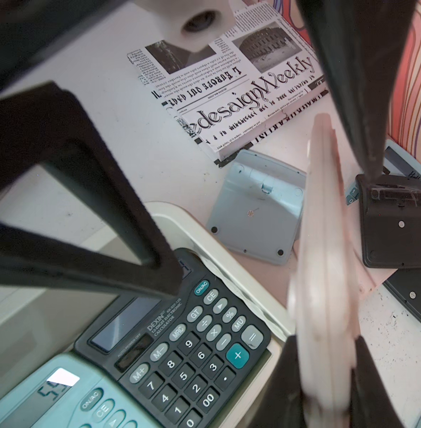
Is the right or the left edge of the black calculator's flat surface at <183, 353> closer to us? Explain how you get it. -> Normal (right, down, forward): (-0.13, -0.28, -0.95)
Result: right
